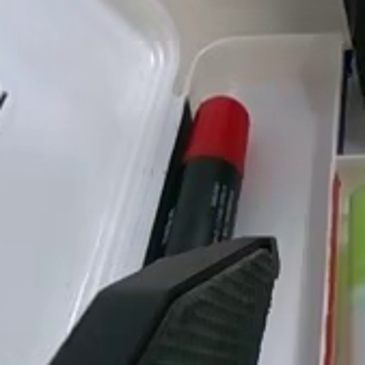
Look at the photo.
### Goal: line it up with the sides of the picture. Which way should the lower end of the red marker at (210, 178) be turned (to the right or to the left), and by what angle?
Turn it right by 12 degrees

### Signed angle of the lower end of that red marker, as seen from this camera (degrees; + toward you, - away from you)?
49

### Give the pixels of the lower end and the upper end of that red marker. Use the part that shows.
(193, 259) and (227, 98)

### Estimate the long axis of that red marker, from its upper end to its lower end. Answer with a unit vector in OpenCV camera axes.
(-0.16, 0.66, -0.74)

